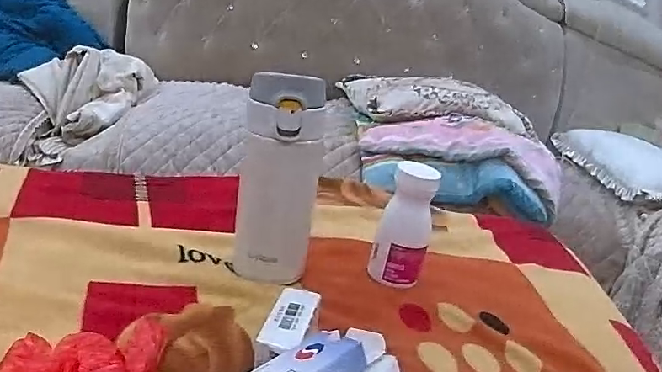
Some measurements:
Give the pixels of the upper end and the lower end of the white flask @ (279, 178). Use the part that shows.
(291, 74) and (266, 281)

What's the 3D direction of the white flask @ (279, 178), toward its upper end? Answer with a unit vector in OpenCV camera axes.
[0.17, -0.91, -0.39]

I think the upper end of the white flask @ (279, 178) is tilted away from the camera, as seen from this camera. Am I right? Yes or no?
no

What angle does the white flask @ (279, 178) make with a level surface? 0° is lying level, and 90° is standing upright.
89 degrees

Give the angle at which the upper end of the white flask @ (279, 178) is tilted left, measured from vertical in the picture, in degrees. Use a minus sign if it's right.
-7

